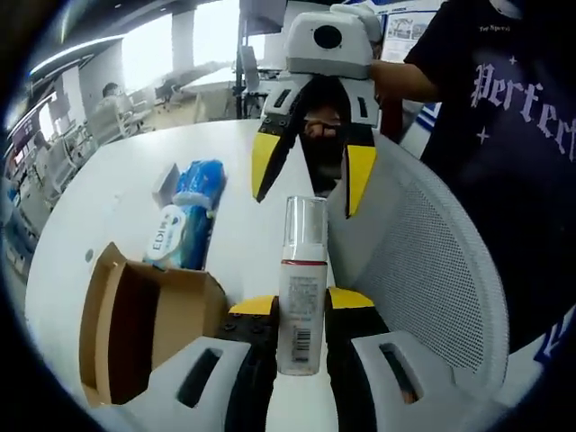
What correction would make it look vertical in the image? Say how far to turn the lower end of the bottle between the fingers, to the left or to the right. Turn it to the right by 3 degrees.
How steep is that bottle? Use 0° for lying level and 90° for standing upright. 26 degrees.
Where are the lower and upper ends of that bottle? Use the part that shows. [296, 375] and [306, 197]
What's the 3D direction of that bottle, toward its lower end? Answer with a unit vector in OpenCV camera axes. [-0.07, 0.96, -0.26]
